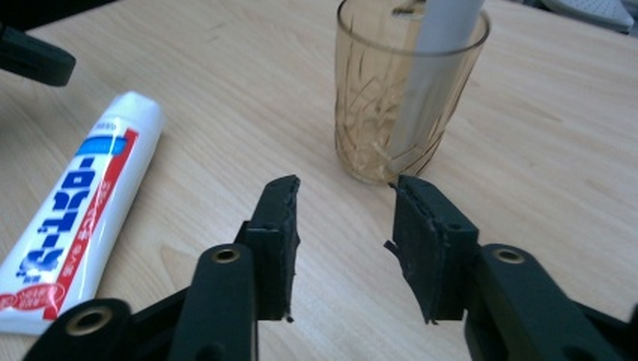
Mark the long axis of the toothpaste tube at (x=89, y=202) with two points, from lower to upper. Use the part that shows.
(x=18, y=333) and (x=145, y=97)
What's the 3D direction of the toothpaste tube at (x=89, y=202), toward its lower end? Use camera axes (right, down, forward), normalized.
[-0.13, 0.86, -0.49]
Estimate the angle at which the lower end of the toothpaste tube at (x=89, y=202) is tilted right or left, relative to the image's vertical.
28 deg left
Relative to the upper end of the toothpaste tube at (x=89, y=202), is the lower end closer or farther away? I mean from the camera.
closer
